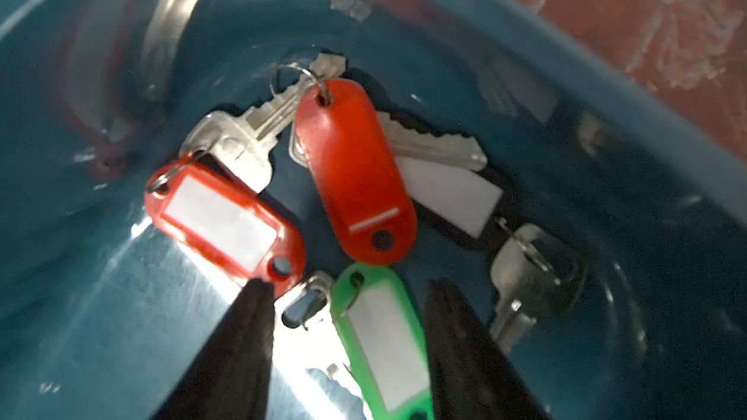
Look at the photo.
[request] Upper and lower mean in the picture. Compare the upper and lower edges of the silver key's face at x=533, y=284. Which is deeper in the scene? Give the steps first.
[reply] Normal (right, down, forward): [0.00, 0.35, -0.94]
Result: the lower edge
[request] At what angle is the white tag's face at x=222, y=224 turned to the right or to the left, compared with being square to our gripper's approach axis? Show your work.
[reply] Normal (right, down, forward): [0.07, 0.41, -0.91]
Fingers: [-0.04, -0.71, 0.71]
Result: 1° to the right
